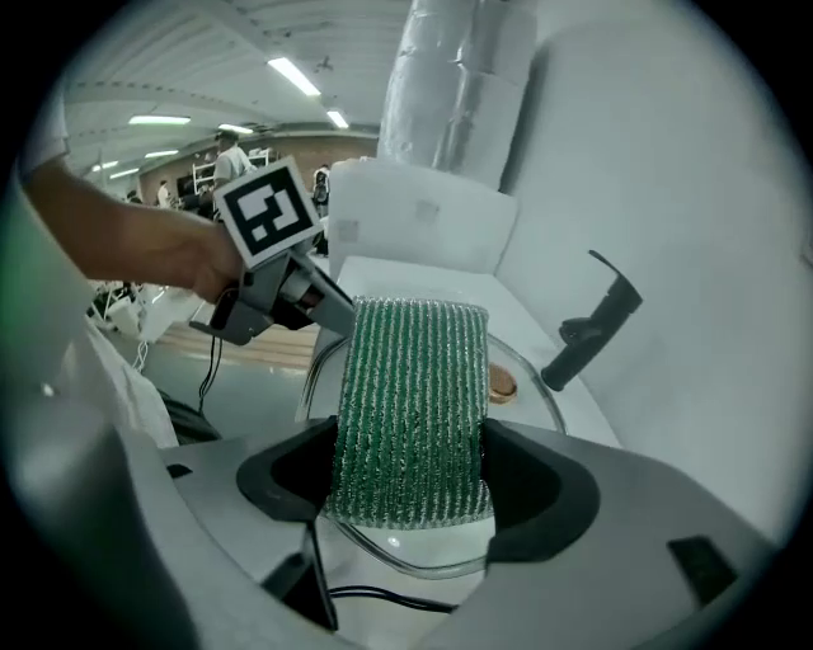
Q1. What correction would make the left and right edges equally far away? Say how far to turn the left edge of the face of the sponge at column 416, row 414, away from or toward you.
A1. turn it 4 deg away from me

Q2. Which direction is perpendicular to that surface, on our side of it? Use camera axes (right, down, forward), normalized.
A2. [0.03, -0.43, -0.90]

